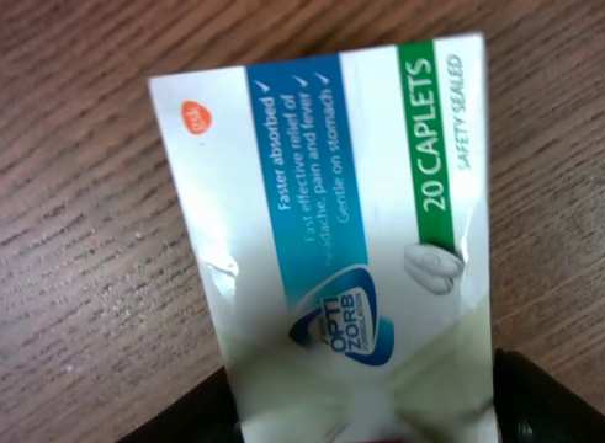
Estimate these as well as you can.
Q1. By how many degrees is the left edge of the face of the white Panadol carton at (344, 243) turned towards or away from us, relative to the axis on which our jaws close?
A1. 2 degrees towards

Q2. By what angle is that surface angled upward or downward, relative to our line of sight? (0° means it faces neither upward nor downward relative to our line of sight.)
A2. 18 degrees down

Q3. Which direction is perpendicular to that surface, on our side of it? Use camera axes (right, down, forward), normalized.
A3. [-0.18, 0.26, -0.95]

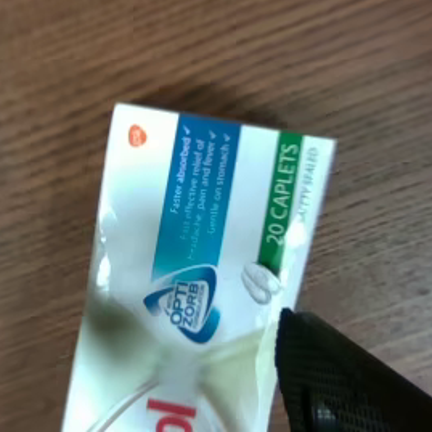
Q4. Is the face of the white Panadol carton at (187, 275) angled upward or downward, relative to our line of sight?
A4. down

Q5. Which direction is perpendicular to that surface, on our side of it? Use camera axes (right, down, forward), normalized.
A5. [0.13, 0.22, -0.97]

